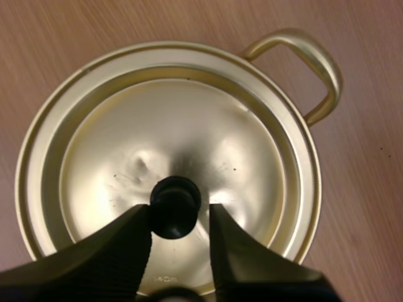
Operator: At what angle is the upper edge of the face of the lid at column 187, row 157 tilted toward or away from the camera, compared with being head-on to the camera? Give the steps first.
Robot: Normal (right, down, forward): (-0.04, 0.12, -0.99)
Result: Toward by 8 deg.
